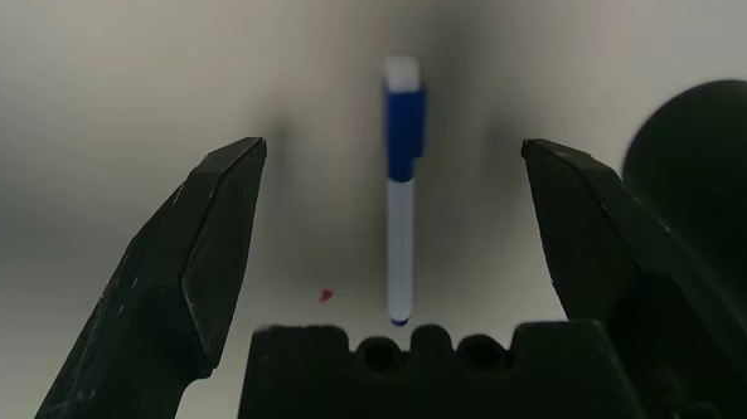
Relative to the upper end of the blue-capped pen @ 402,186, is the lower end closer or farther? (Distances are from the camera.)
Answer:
farther
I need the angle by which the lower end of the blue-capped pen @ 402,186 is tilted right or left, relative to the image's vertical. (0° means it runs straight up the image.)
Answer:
1 deg left
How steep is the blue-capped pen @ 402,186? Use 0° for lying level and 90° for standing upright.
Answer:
1 deg
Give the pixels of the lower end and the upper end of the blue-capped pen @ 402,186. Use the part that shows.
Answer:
399,325 and 404,55
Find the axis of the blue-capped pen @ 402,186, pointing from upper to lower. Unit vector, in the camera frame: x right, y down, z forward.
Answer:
x=0.01, y=0.76, z=0.65
